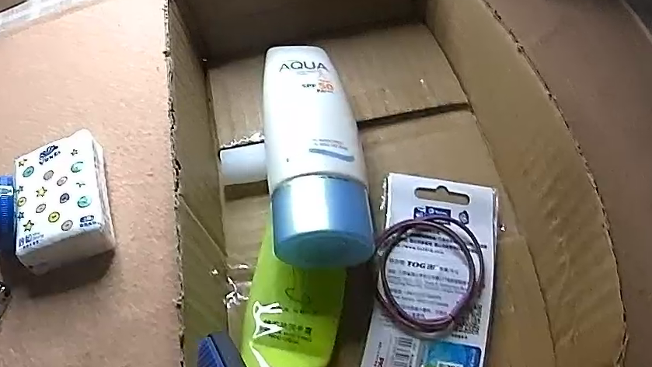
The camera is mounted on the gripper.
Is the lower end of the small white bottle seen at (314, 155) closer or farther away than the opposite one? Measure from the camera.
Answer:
Closer.
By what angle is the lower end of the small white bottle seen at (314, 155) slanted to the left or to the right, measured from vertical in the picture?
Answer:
9° right.
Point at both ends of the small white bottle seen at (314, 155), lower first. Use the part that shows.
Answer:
(326, 269) and (293, 44)
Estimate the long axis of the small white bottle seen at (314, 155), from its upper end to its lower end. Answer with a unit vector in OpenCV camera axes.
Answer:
[0.11, 0.76, -0.64]
